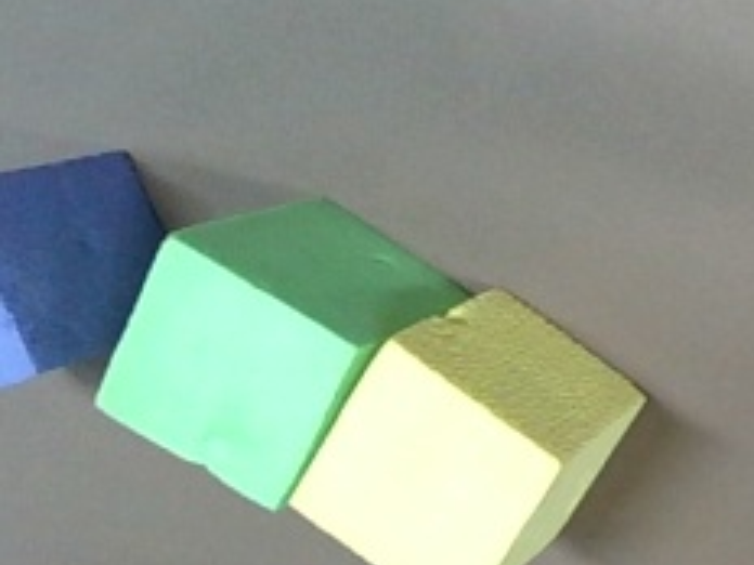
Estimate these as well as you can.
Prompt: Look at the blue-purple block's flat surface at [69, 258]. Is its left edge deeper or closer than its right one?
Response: closer

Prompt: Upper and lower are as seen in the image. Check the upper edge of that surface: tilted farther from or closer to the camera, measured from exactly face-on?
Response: farther

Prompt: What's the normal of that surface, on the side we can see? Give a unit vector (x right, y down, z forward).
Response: (0.73, -0.25, -0.64)

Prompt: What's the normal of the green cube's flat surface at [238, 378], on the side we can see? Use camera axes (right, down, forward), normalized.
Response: (-0.53, 0.26, -0.81)

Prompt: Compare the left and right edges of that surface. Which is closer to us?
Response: right

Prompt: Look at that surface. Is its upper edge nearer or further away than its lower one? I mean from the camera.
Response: nearer

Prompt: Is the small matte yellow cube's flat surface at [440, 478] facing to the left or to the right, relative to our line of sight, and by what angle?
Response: left by 33 degrees

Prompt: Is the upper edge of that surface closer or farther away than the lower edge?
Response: closer

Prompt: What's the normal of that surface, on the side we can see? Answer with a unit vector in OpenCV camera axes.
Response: (-0.55, 0.24, -0.80)

